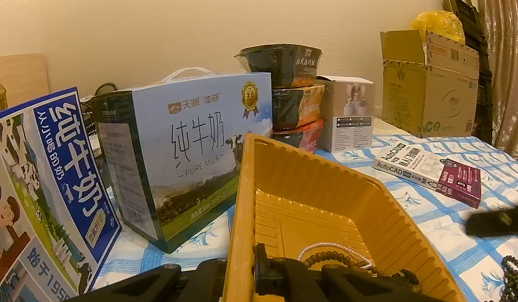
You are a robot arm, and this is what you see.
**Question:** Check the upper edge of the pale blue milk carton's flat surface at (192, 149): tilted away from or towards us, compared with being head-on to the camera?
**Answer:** towards

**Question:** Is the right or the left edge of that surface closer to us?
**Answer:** left

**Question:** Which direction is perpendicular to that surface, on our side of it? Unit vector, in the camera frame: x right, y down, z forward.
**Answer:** x=0.85, y=0.13, z=-0.51

